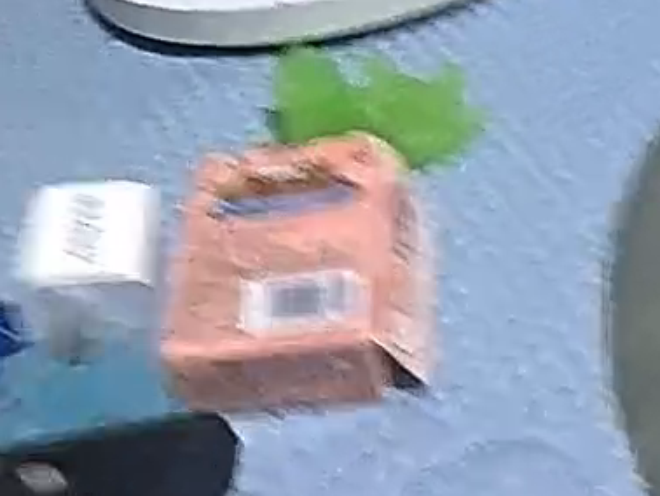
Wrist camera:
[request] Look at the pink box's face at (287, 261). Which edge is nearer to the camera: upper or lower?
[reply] Lower.
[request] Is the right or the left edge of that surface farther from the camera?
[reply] Left.
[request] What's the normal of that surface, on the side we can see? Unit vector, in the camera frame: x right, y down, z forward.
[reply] x=-0.22, y=-0.70, z=-0.68
